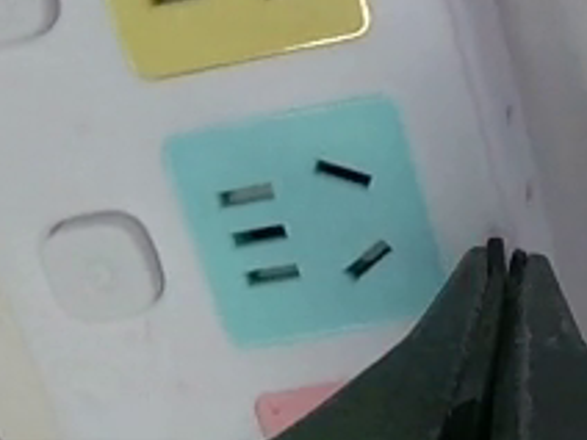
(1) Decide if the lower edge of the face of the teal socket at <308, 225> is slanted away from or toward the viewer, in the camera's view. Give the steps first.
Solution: Normal (right, down, forward): [-0.22, 0.41, -0.89]
Result: away from the viewer
